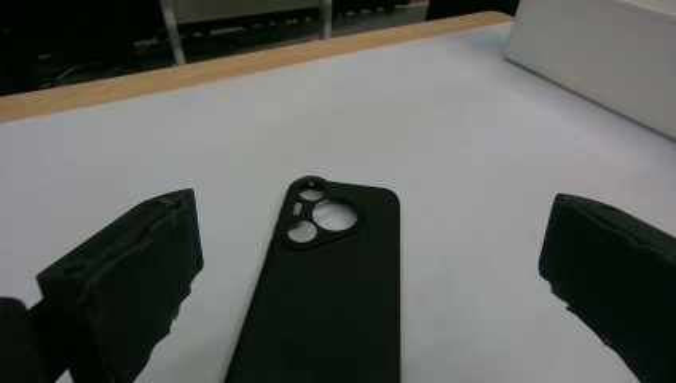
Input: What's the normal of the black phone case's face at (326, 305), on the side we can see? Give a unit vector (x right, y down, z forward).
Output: x=0.06, y=-0.72, z=-0.69
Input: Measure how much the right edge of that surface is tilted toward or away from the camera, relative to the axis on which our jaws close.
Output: 4° away
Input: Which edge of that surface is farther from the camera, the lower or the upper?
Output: upper
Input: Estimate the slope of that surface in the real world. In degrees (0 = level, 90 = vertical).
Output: 1°
